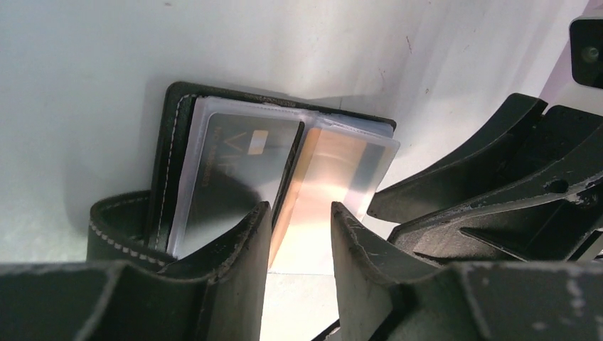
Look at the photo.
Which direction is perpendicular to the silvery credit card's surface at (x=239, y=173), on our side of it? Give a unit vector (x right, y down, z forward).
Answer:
(0.69, 0.43, -0.59)
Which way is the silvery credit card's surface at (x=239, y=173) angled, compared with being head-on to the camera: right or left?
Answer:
right
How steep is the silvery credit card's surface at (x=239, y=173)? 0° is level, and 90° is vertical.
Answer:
1°
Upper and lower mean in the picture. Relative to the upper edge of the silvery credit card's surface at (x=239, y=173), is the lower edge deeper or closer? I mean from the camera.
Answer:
deeper
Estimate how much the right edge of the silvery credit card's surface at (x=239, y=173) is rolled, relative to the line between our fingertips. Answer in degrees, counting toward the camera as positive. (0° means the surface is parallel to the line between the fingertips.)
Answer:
-43
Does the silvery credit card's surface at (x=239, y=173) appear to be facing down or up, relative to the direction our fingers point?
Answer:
up
